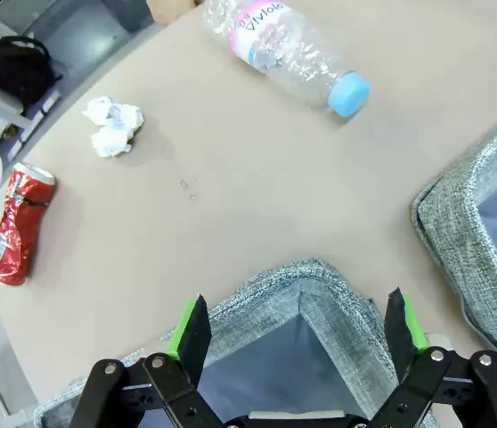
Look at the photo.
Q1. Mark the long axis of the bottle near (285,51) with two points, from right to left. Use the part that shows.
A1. (361,107) and (204,3)

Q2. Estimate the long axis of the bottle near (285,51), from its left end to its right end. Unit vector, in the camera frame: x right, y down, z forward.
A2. (0.74, 0.65, -0.16)

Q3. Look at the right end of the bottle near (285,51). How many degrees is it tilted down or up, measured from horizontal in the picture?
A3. 34 degrees down

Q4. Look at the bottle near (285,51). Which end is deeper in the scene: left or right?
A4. The left end

